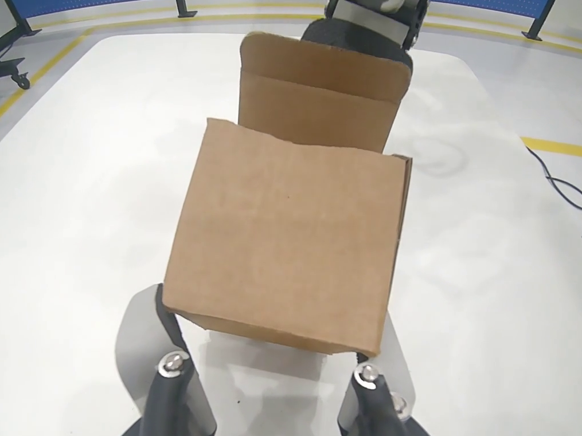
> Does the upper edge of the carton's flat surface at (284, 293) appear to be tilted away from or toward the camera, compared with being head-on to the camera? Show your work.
Normal (right, down, forward): [0.06, -0.54, -0.84]
Result: away
